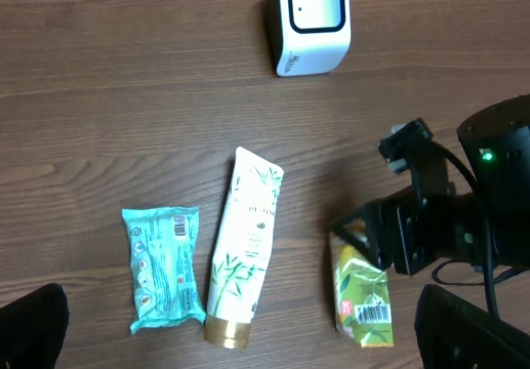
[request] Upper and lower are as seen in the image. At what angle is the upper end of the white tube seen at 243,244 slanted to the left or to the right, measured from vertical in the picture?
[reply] 11 degrees to the right.
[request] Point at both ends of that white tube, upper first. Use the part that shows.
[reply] 260,151 and 224,346
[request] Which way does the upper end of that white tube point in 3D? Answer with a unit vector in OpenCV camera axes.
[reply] [0.16, -0.94, 0.29]
